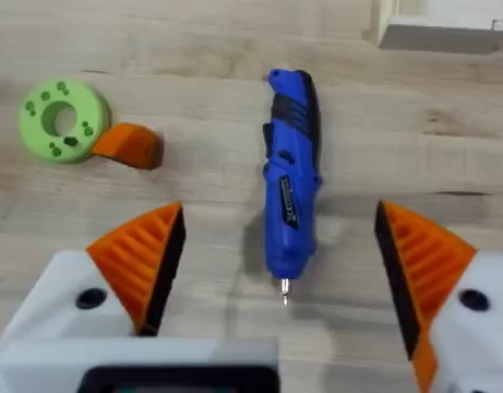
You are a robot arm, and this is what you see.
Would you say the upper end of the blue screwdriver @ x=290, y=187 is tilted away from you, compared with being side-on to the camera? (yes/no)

Yes

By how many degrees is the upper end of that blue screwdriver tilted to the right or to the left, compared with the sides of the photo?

To the right by 4 degrees

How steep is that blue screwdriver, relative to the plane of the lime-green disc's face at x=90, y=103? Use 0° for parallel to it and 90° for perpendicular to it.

3 degrees

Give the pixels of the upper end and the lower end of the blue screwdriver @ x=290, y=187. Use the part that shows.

x=297, y=70 and x=282, y=304

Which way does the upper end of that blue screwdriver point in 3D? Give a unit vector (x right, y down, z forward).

x=0.08, y=-0.99, z=0.12

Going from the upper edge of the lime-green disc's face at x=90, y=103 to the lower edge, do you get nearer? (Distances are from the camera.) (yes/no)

Yes

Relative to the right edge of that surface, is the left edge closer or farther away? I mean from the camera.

Farther away

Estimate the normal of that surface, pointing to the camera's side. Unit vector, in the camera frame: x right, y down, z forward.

x=-0.10, y=-0.08, z=-0.99

